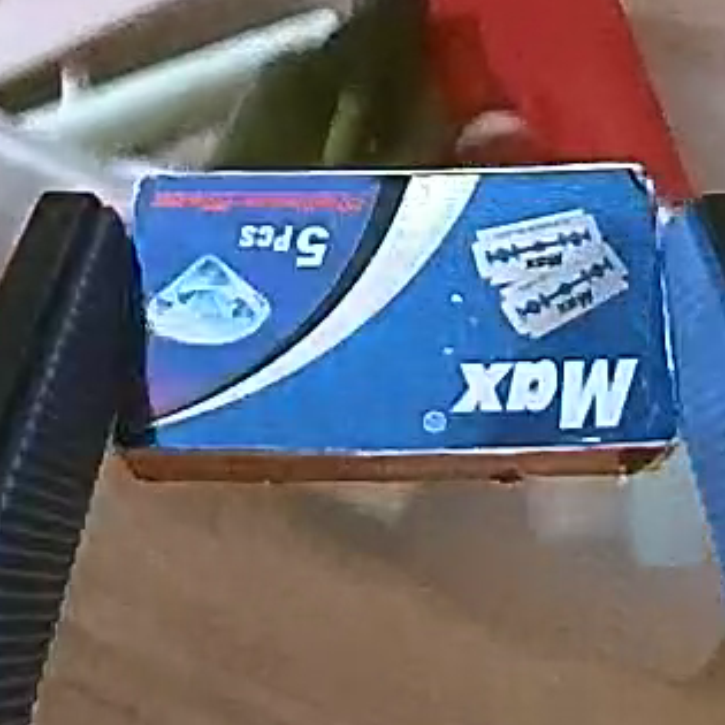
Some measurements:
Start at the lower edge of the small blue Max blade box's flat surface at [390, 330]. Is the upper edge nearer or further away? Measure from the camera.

Further away

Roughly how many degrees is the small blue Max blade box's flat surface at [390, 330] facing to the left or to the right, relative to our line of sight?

To the left by 1 deg

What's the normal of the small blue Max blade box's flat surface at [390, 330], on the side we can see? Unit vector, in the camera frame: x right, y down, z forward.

x=-0.03, y=-0.29, z=-0.96

